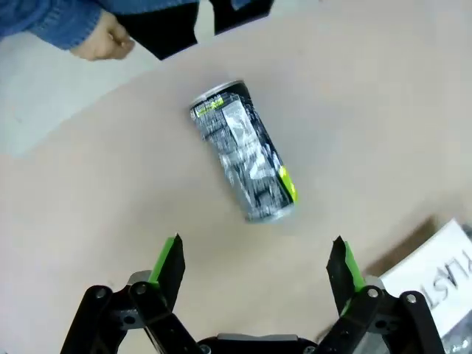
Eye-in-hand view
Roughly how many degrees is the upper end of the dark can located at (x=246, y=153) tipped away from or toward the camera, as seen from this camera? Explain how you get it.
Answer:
Ends: upper (x=213, y=88); lower (x=278, y=218)
Axis, lower to upper (right, down, forward): (-0.45, -0.88, -0.13)
Result: 4° toward the camera
